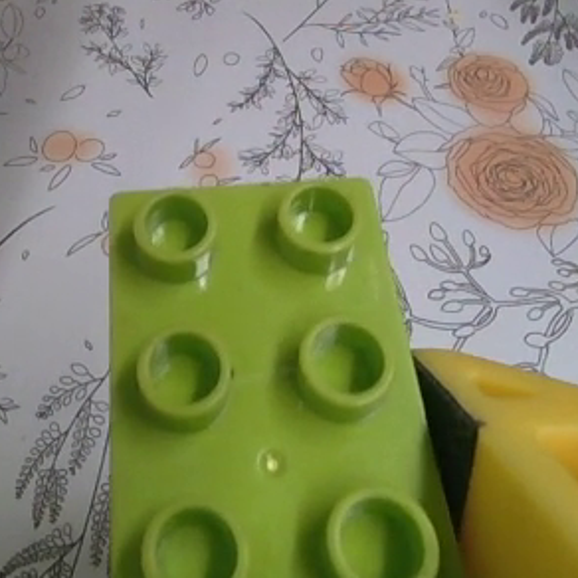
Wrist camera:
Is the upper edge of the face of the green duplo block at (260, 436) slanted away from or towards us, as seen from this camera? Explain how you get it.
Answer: Normal (right, down, forward): (0.10, -0.43, -0.90)
Result: Away from us.
